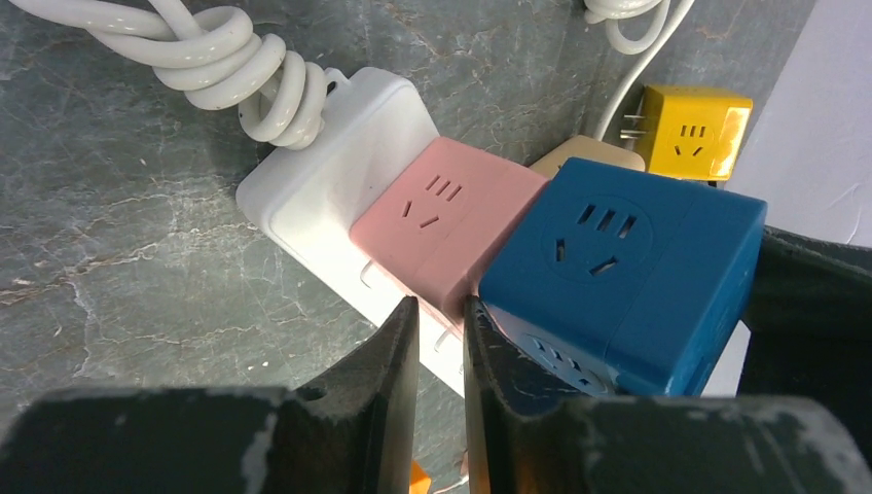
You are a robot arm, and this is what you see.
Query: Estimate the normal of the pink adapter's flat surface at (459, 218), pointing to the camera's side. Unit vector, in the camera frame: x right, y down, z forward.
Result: x=-0.36, y=-0.51, z=-0.78
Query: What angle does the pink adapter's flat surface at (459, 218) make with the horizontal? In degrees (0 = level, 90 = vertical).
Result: 88 degrees
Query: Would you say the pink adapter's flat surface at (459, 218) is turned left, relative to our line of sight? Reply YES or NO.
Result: YES
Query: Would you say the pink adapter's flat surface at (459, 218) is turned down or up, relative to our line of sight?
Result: Up
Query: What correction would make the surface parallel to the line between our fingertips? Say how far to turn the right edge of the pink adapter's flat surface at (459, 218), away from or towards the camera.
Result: Turn it away from the camera by 20 degrees
